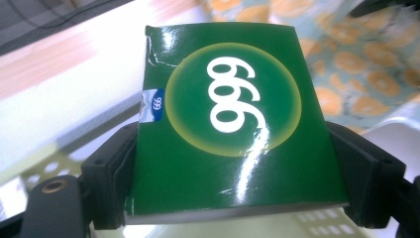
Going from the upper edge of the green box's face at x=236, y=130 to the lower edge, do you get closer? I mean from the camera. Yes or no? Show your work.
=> Normal (right, down, forward): [0.01, -0.43, -0.90]
Result: yes
